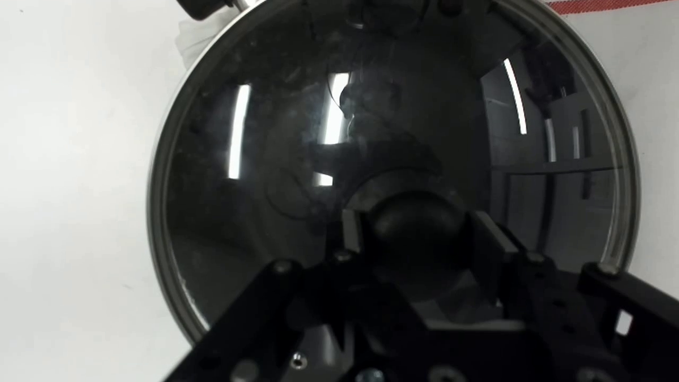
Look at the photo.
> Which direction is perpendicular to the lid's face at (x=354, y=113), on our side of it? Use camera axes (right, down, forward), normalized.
[-0.02, 0.16, -0.99]
